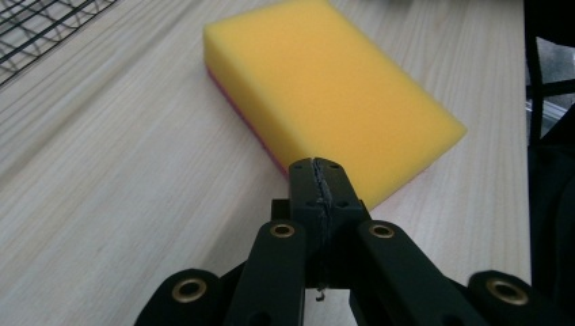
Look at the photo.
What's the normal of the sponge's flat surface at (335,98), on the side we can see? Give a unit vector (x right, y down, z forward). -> x=0.15, y=-0.43, z=-0.89
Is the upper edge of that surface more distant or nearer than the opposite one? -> more distant
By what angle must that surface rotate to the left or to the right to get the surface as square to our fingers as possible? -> turn it to the left by 12°
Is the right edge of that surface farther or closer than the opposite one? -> farther
